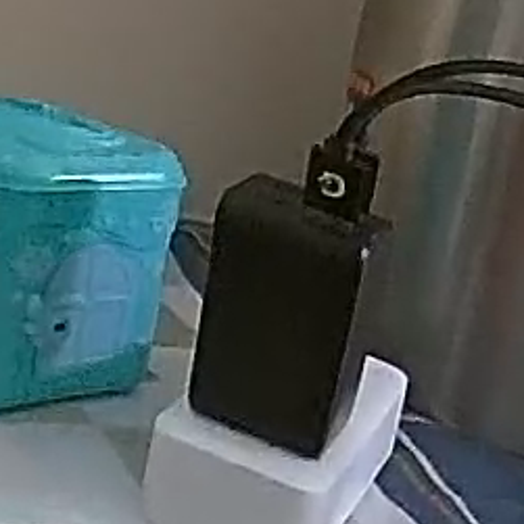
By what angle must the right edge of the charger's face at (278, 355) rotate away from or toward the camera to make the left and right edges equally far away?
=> Turn it away from the camera by 16°
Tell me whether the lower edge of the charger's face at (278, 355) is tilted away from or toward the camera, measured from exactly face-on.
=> Away
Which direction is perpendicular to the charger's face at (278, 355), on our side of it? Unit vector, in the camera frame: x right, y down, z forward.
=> [-0.25, 0.27, -0.93]
